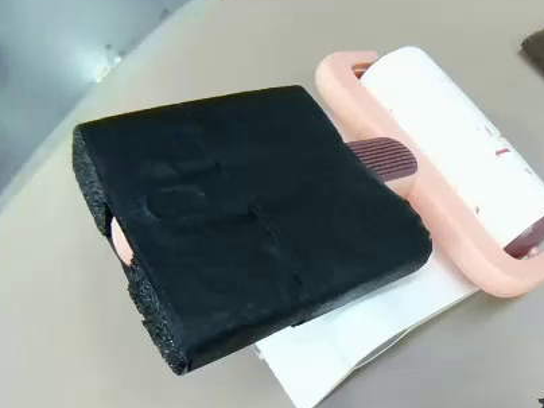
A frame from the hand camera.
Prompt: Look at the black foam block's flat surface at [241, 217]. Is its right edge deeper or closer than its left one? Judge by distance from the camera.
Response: Deeper

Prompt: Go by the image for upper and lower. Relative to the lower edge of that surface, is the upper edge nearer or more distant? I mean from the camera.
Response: More distant

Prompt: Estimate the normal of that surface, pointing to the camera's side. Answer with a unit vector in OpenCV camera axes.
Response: x=0.24, y=-0.61, z=-0.76

